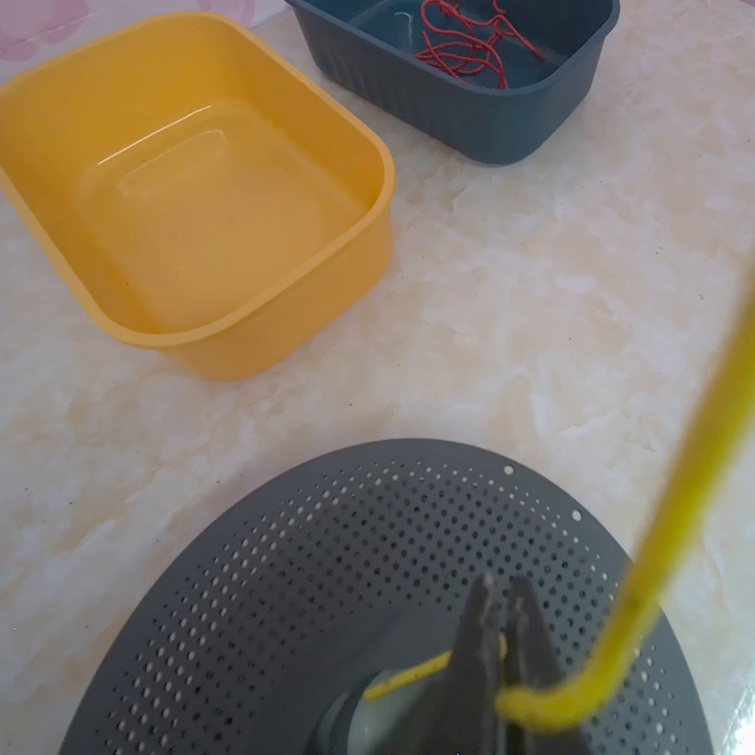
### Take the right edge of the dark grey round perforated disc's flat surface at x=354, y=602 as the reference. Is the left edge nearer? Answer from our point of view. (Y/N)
N

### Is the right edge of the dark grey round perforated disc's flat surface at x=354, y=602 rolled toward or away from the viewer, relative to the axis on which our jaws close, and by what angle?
1° away from the viewer

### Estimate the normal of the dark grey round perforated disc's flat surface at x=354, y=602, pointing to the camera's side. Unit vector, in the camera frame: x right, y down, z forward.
x=-0.20, y=-0.41, z=-0.89

